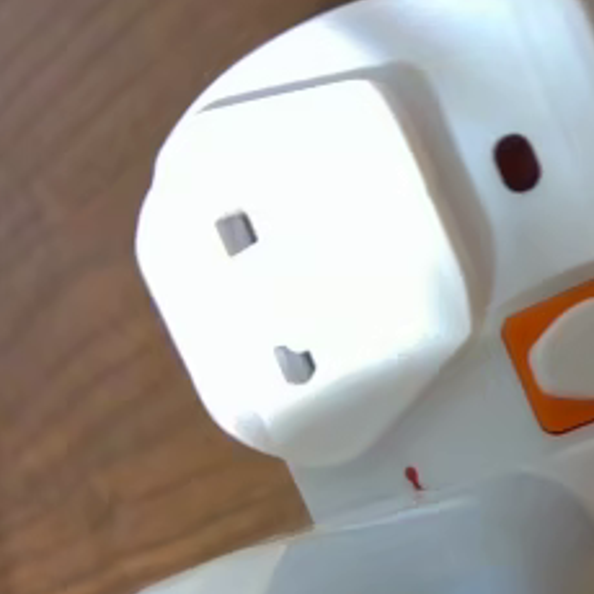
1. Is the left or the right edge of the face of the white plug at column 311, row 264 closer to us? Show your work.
Normal (right, down, forward): [-0.72, 0.06, -0.69]
Result: right
